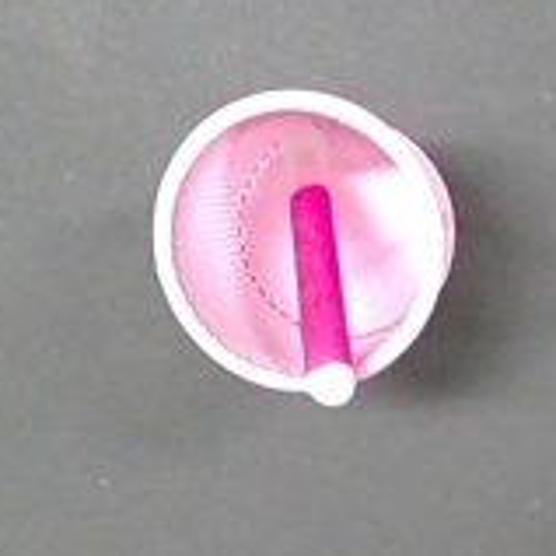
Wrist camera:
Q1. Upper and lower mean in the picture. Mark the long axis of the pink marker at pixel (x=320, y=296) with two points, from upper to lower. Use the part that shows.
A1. (x=308, y=183) and (x=333, y=404)

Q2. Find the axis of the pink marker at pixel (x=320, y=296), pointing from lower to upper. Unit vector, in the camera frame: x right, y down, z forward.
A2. (-0.04, -0.66, 0.75)

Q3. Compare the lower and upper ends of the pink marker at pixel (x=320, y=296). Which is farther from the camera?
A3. Upper.

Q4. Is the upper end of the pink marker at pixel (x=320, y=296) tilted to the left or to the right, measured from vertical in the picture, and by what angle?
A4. Left by 6 degrees.

